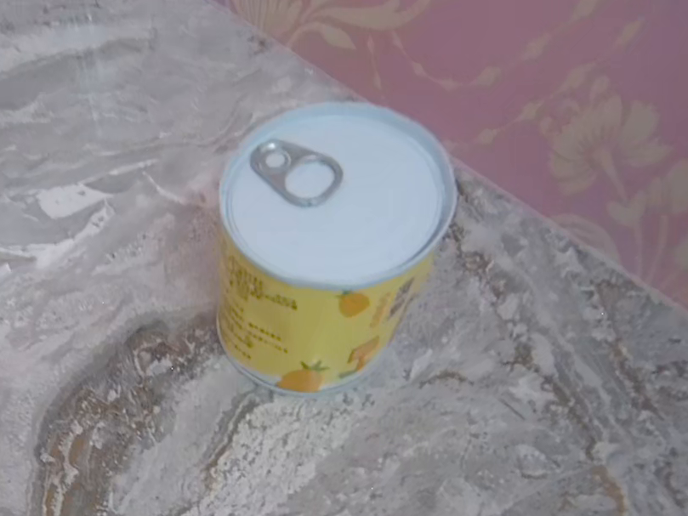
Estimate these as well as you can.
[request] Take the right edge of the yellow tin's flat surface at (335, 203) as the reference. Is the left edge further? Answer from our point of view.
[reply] no
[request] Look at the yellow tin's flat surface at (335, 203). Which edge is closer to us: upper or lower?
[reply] the lower edge
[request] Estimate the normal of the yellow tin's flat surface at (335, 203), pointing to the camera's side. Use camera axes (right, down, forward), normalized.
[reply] x=0.18, y=-0.65, z=-0.74
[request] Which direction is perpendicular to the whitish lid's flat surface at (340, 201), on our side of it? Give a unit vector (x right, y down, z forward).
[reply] x=0.18, y=-0.65, z=-0.74
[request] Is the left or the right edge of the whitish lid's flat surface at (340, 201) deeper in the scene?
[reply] the right edge
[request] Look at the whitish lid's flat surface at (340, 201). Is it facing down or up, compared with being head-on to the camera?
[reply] up
